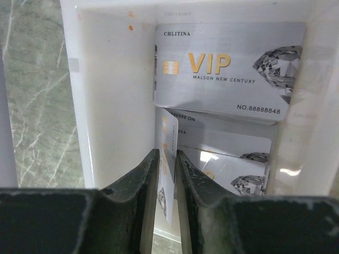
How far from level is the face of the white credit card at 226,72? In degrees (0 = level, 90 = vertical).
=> 4°
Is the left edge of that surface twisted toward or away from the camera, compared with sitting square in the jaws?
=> Away from the camera
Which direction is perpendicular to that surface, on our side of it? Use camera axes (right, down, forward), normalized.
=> [-0.39, 0.24, -0.89]
